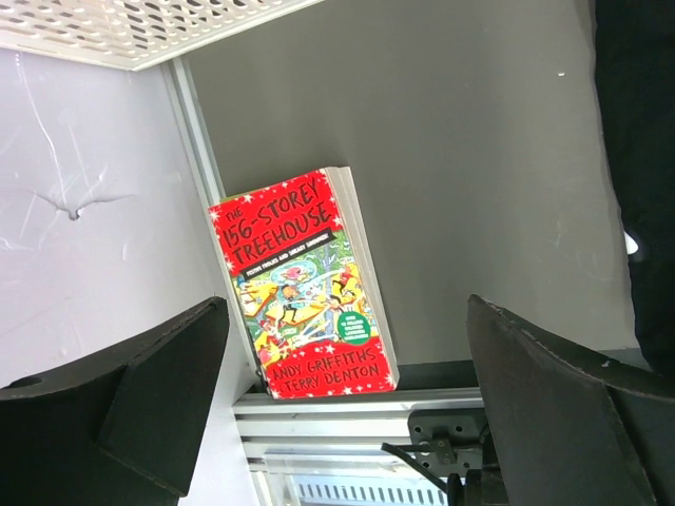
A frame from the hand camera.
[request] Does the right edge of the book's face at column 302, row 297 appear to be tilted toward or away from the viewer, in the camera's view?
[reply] Toward
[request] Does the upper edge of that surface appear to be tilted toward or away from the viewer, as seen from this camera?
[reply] Toward
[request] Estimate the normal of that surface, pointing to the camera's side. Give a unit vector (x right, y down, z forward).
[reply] x=-0.38, y=0.23, z=-0.89
